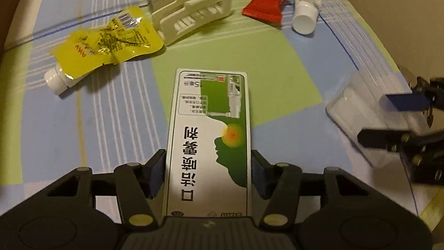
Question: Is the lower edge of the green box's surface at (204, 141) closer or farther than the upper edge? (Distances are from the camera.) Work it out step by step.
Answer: Normal (right, down, forward): x=0.12, y=-0.38, z=-0.92
Result: Closer

